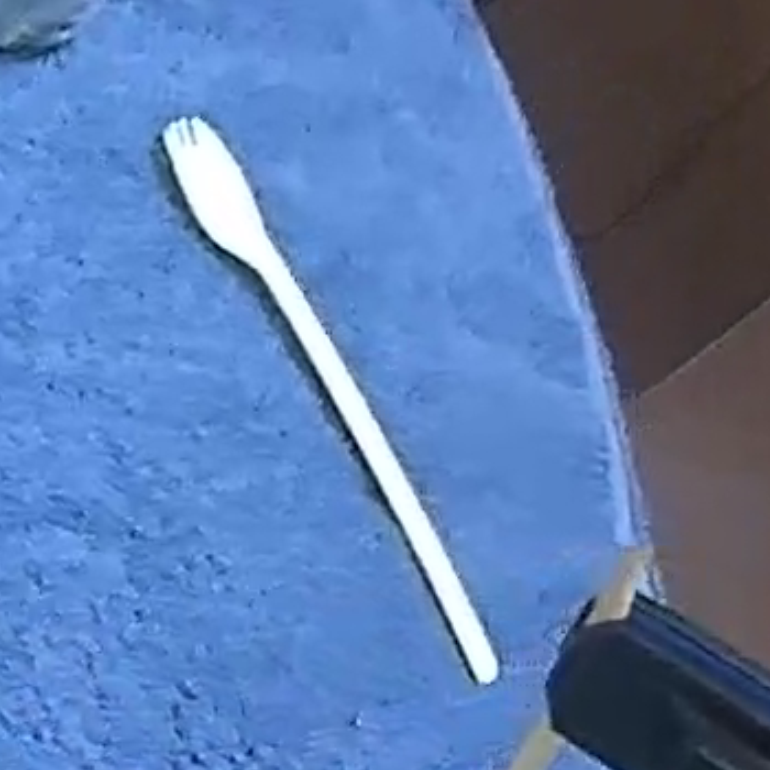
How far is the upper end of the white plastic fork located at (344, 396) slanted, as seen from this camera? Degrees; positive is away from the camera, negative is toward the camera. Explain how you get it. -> Ends: upper (171, 121); lower (494, 680)
Axis, lower to upper (right, down, forward): [-0.54, -0.84, -0.08]
Result: -4
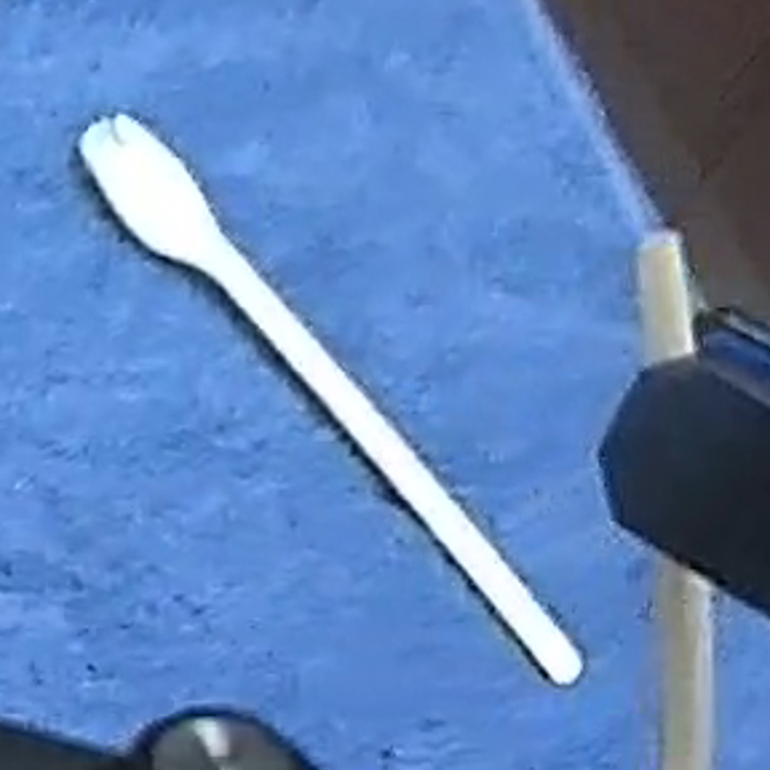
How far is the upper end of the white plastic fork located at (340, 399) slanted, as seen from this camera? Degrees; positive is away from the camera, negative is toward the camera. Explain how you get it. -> Ends: upper (90, 123); lower (577, 679)
Axis, lower to upper (right, down, forward): [-0.68, -0.73, 0.02]
Result: 2
